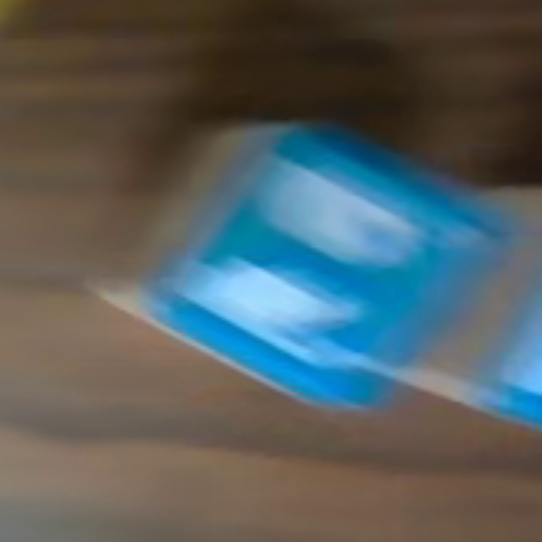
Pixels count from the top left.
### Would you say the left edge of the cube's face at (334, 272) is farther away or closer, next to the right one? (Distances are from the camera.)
closer

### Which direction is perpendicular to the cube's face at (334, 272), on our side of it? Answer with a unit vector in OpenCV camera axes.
[0.30, 0.08, -0.95]

